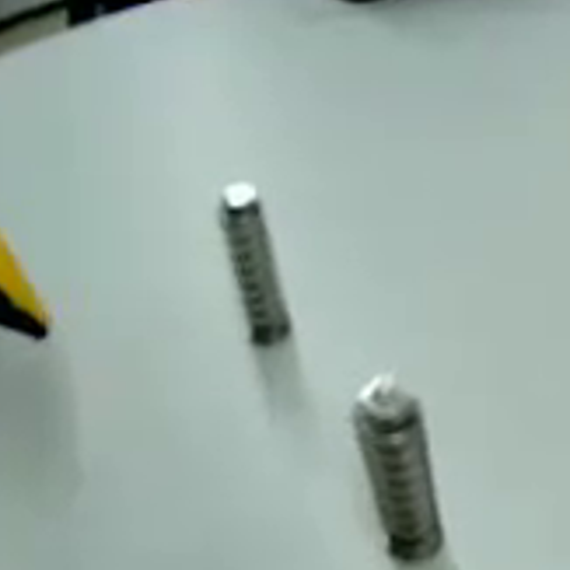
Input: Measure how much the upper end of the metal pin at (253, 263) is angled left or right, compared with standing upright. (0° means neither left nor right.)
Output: left by 1°
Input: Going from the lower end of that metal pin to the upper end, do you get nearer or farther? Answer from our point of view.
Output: nearer
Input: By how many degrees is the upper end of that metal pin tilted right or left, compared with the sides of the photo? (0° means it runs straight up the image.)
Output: left by 14°
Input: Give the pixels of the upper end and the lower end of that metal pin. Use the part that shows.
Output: (234, 184) and (274, 342)
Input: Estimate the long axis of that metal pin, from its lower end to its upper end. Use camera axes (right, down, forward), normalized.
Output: x=-0.20, y=-0.78, z=-0.60
